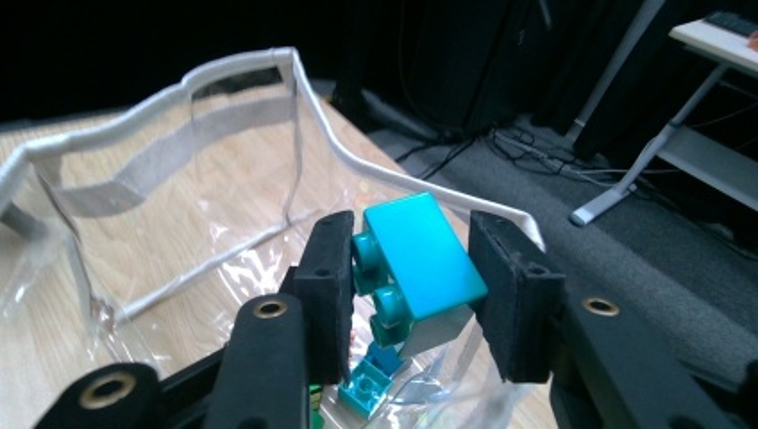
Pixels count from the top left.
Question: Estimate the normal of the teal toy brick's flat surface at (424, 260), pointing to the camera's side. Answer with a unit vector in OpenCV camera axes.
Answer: (0.12, -0.61, -0.78)

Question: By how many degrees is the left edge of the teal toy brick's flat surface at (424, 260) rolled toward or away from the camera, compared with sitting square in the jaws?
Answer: toward by 7 degrees

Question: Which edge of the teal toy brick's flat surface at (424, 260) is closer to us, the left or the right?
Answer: left

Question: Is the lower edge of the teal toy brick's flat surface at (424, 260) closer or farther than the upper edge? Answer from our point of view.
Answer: closer

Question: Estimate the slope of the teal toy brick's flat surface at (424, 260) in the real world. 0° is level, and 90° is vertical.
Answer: 7 degrees

